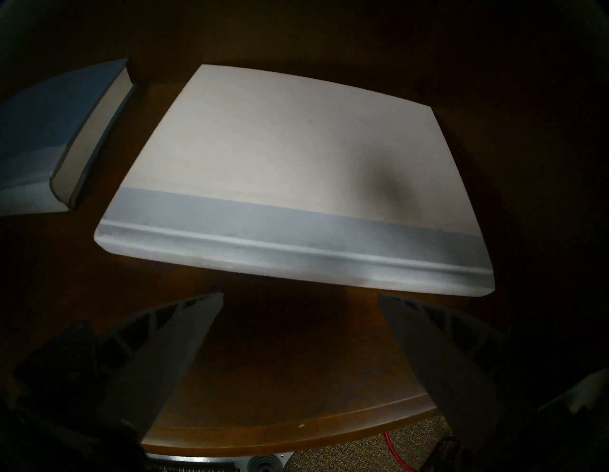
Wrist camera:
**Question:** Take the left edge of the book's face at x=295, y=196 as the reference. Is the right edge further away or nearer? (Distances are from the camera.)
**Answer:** Further away

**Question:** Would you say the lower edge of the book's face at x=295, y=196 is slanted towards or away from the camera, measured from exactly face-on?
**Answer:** Towards

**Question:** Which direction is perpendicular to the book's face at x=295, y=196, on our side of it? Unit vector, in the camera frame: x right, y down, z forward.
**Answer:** x=0.15, y=-0.46, z=-0.87

